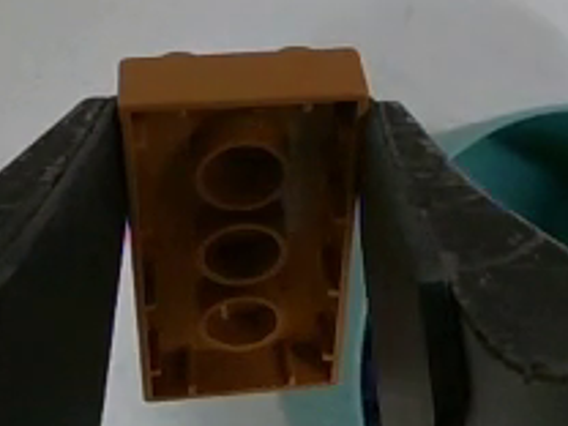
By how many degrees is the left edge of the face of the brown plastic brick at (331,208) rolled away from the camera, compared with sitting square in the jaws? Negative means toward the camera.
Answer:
-6
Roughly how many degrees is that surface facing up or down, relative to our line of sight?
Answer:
Down by 46 degrees
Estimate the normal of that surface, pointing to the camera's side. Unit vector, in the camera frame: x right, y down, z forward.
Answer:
x=0.10, y=0.72, z=-0.69
